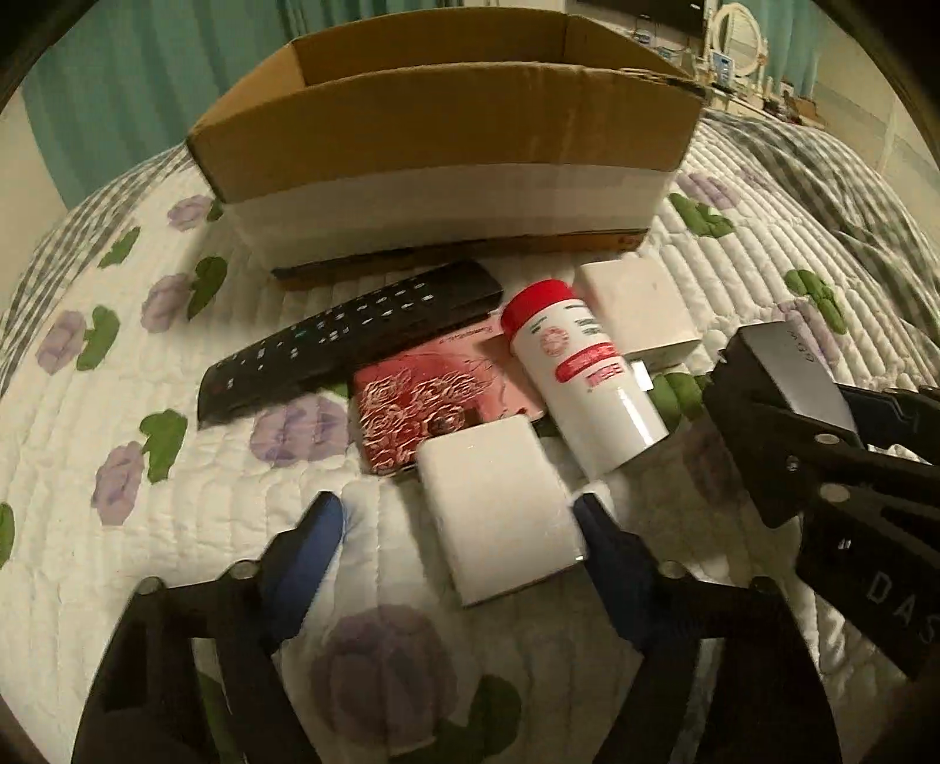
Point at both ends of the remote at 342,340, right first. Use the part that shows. 499,283 and 191,411
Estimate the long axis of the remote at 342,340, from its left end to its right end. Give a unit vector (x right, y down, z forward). (0.92, -0.36, 0.18)
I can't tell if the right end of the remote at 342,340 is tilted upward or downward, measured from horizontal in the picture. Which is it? Upward.
